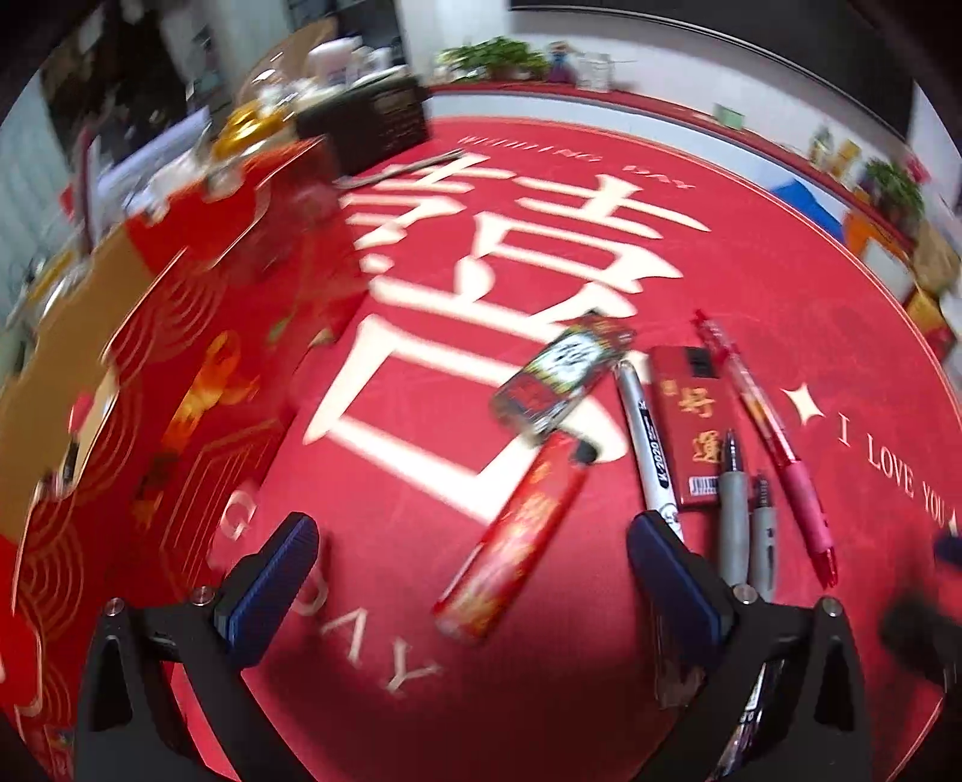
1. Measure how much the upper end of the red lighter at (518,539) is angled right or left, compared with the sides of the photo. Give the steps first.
Ends: upper (581,438); lower (448,636)
Result: 34° right.
